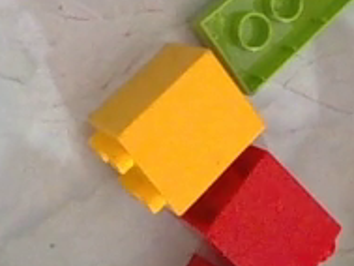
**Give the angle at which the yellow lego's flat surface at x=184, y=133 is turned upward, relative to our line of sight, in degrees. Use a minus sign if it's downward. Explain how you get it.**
Normal (right, down, forward): (0.36, 0.16, -0.92)
Result: -10

